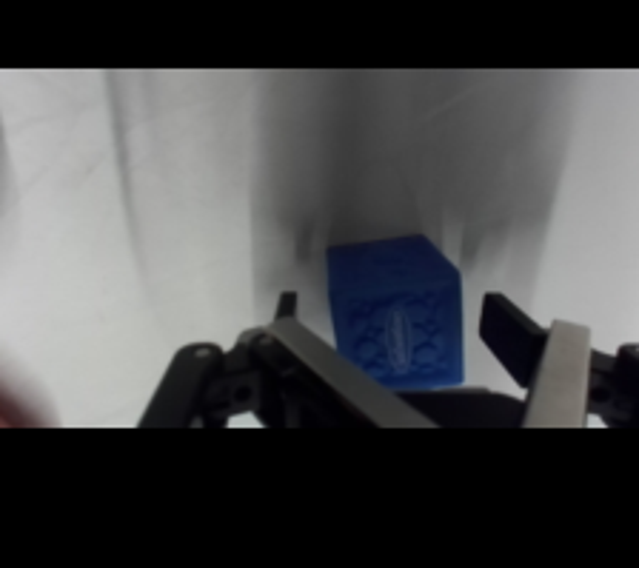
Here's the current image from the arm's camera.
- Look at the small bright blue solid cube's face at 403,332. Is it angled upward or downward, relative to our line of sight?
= Downward.
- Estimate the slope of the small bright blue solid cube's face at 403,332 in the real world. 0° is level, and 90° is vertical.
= 4 degrees.
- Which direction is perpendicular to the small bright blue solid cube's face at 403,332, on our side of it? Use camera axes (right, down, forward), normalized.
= x=-0.06, y=0.33, z=-0.94
